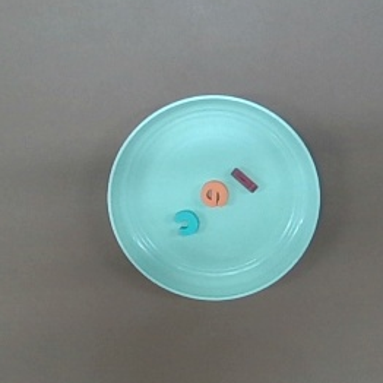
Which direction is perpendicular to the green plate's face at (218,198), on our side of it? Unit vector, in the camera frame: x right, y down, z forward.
x=-0.06, y=0.22, z=-0.97

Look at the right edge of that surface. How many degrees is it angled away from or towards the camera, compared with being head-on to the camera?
Towards by 1°.

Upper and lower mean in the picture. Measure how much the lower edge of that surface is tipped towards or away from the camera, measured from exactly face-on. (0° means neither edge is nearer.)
Away by 14°.

